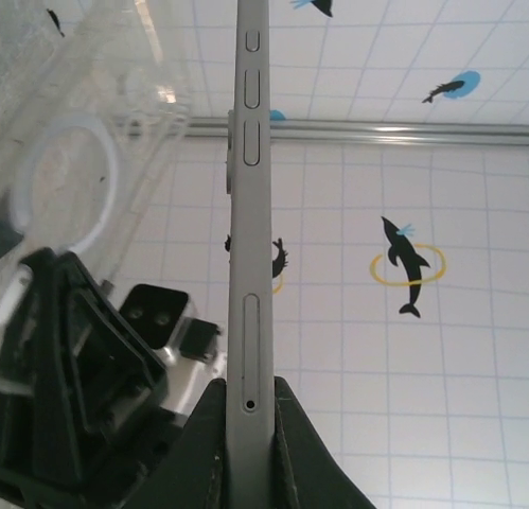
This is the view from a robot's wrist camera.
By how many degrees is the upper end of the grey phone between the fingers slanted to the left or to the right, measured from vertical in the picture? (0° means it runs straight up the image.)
0 degrees
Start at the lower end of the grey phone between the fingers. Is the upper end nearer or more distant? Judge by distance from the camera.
more distant
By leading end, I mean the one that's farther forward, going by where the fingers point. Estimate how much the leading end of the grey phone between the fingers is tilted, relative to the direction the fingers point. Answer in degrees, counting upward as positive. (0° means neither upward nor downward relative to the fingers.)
43
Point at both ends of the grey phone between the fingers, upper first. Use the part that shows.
<252, 0> and <248, 508>
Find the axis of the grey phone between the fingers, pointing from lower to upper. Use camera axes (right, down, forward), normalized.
(0.00, -0.94, 0.35)
